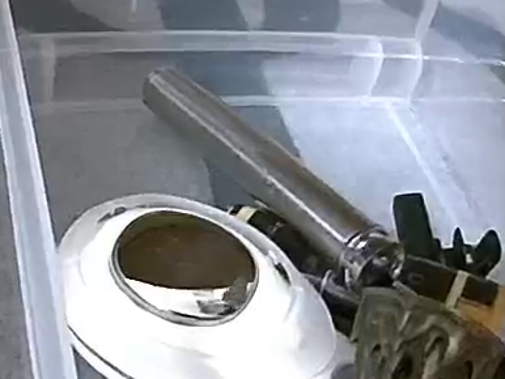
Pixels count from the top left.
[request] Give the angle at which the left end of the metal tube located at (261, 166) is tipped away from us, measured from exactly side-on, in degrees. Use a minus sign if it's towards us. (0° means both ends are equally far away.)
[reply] 44
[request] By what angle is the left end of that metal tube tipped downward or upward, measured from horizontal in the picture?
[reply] 40° up.
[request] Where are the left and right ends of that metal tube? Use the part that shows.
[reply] (149, 76) and (369, 260)
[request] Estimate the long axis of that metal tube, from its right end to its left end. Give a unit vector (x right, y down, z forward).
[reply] x=-0.56, y=-0.49, z=0.67
